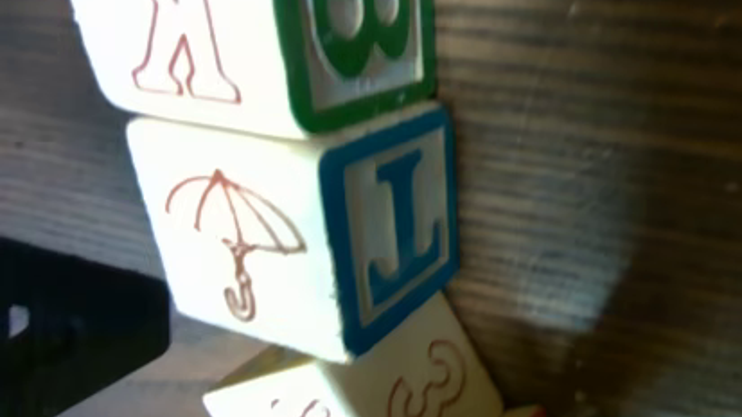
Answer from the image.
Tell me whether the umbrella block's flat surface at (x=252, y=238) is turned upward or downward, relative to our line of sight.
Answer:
downward
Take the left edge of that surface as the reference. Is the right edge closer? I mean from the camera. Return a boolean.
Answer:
true
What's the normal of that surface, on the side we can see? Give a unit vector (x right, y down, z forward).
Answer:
(-0.58, 0.35, -0.74)
